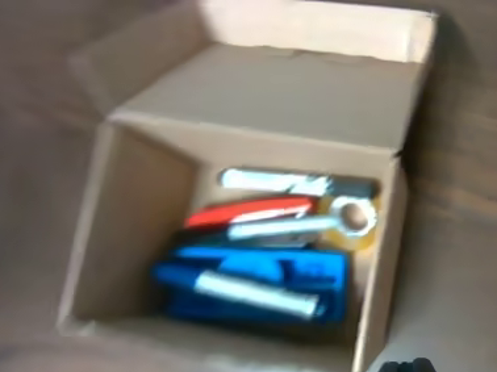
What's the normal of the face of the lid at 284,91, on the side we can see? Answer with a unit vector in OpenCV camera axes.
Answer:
(-0.19, -0.79, -0.58)
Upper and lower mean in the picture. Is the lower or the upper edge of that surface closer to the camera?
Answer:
Lower
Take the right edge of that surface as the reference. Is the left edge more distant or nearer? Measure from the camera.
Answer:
More distant
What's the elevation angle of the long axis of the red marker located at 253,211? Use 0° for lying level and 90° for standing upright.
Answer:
1 degree
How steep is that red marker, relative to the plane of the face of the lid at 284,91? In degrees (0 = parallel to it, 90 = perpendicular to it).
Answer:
9 degrees
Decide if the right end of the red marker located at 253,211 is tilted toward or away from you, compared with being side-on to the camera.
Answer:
Toward
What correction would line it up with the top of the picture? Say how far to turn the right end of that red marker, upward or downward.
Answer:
Turn it 7 degrees down
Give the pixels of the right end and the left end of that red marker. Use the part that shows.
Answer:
316,203 and 183,219
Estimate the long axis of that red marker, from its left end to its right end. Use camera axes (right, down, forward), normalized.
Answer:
(0.92, -0.13, -0.38)
